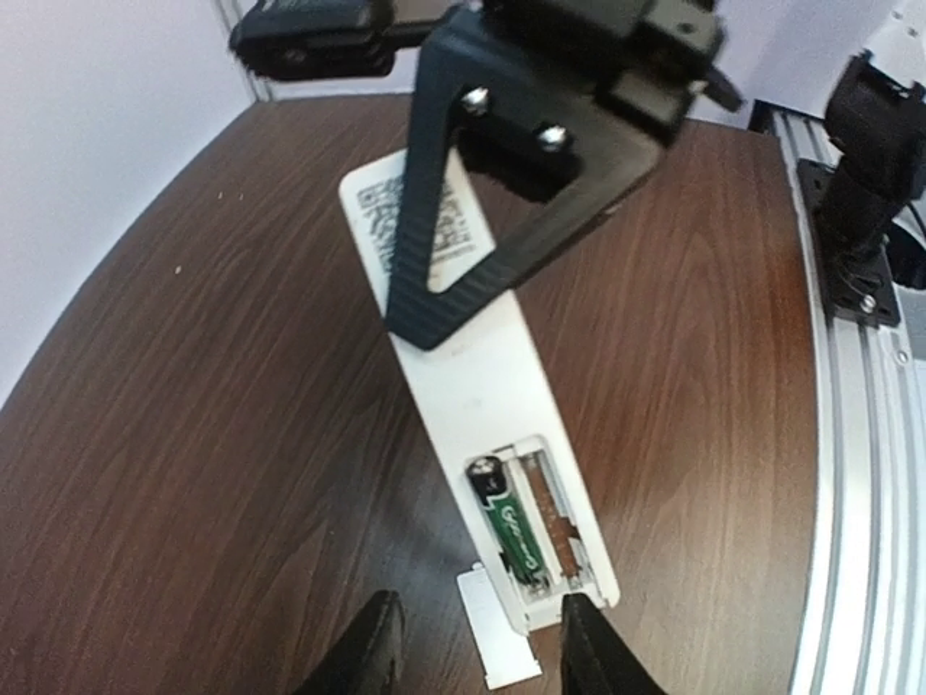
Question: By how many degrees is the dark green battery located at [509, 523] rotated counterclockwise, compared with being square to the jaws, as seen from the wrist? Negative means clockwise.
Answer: 23

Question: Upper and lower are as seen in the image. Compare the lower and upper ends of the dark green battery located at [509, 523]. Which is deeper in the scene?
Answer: Lower.

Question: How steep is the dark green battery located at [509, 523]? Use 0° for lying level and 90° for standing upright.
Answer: 46°.

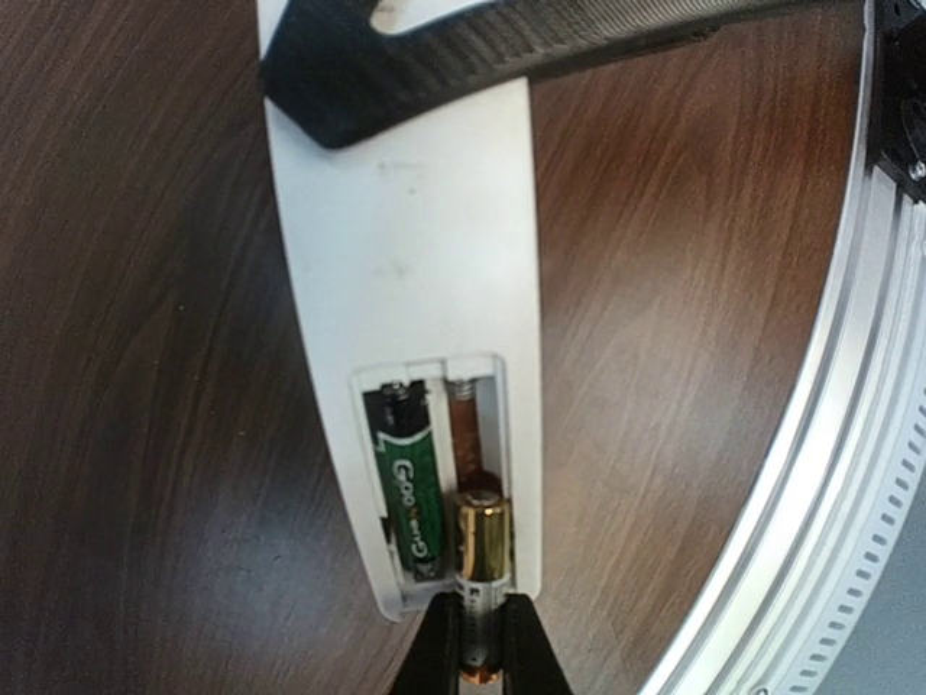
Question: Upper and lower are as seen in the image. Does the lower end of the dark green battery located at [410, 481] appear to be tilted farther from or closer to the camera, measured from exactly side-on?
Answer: Farther.

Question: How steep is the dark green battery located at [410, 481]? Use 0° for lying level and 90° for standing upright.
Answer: 23°.

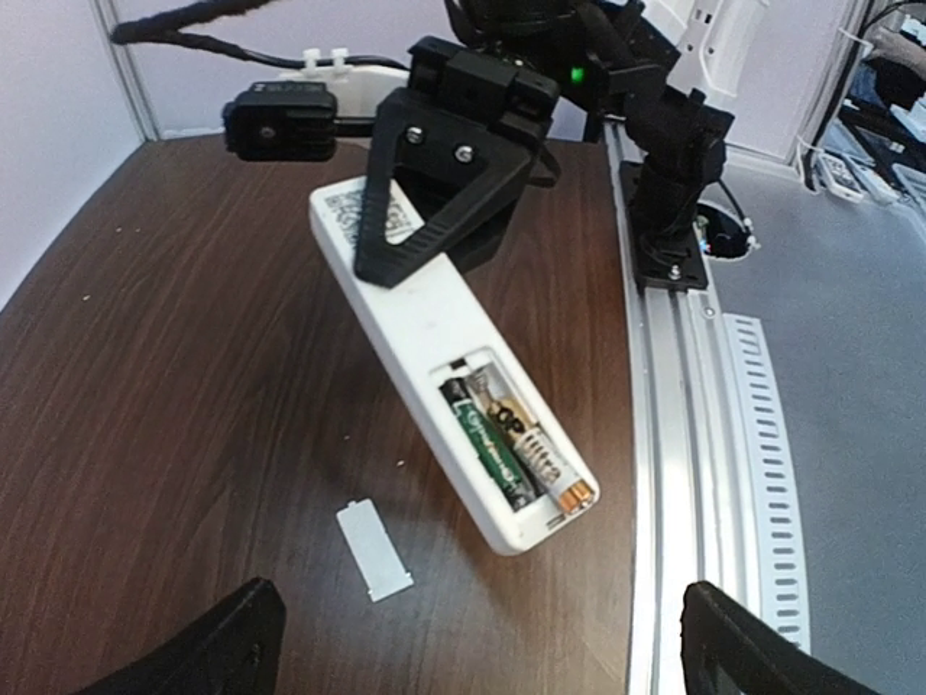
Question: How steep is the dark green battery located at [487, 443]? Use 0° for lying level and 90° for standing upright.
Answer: 15°.

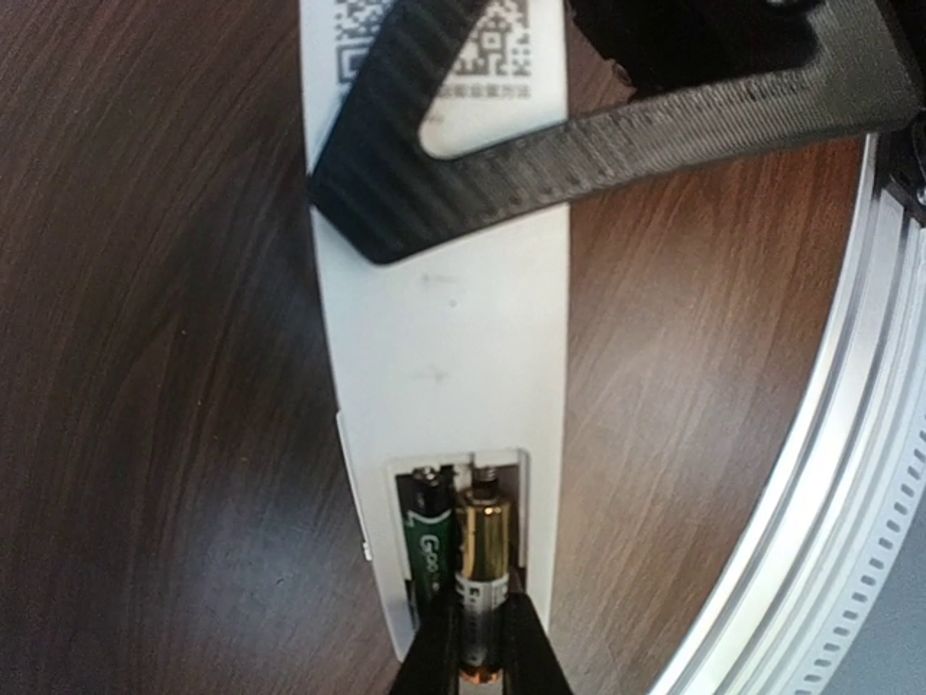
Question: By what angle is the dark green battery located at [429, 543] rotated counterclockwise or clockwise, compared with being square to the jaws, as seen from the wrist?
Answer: CW by 5°.

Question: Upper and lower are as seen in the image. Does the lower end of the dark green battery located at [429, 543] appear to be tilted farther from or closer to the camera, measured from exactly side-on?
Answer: Farther.

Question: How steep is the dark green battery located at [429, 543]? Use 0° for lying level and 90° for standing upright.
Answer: 23°.

